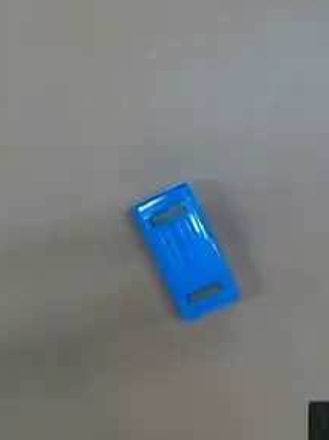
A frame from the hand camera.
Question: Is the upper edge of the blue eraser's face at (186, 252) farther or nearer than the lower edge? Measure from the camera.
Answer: Nearer.

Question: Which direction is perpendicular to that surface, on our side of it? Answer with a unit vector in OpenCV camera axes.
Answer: (0.00, 0.10, -0.99)

